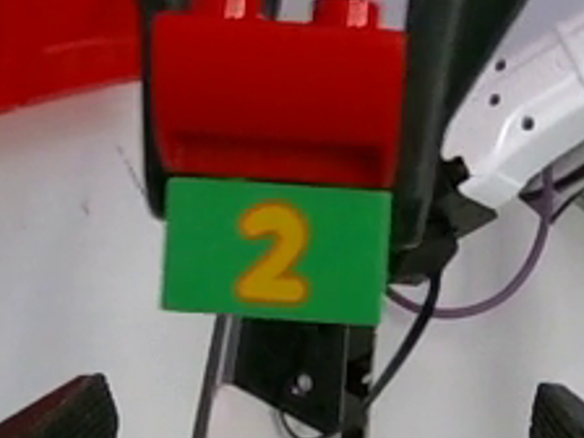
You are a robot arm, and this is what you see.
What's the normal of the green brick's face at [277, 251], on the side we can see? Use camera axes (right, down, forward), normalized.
[-0.04, 0.11, -0.99]
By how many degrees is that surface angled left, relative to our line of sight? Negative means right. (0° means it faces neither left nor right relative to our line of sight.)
3
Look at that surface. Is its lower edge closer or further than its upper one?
Further.
